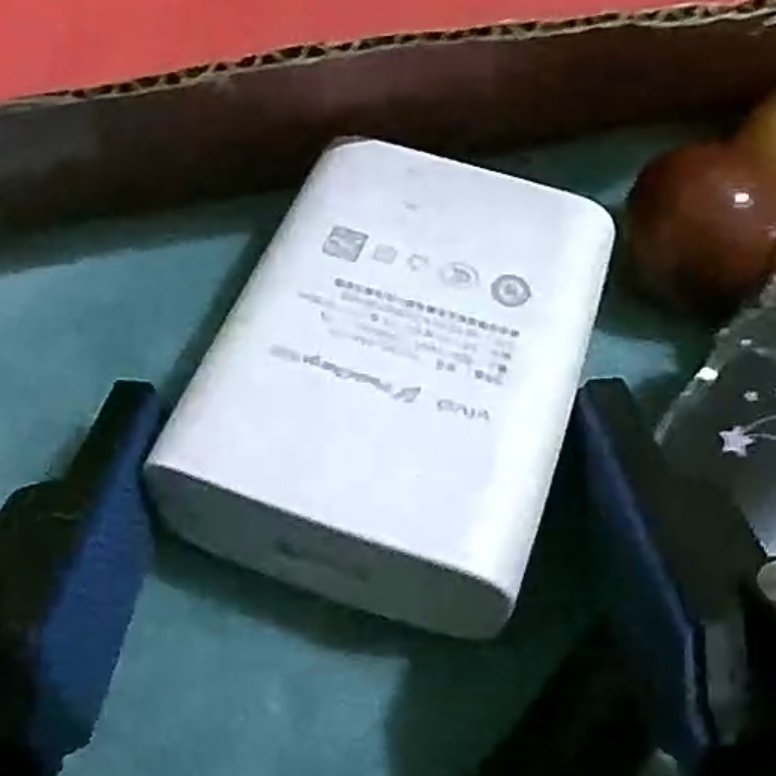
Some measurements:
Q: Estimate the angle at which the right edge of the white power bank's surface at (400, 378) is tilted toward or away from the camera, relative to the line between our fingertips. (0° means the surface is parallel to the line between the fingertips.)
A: 0 deg
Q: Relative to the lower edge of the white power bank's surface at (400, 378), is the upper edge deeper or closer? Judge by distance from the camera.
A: deeper
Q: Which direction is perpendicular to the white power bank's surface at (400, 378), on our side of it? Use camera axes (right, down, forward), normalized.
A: (0.03, -0.47, -0.88)
